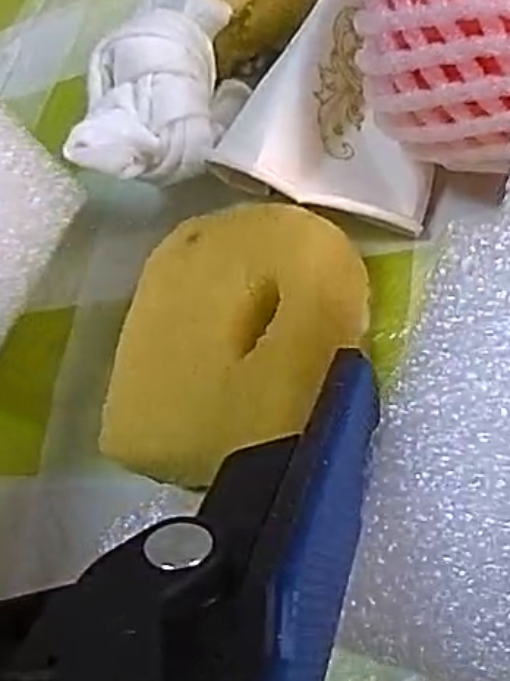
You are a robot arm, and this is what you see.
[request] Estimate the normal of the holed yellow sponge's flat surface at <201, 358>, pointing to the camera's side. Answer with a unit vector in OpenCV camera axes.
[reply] (-0.53, -0.46, -0.71)
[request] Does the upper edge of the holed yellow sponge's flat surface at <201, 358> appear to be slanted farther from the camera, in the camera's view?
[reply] Yes.
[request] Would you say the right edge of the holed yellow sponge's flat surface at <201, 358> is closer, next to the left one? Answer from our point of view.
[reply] Yes.
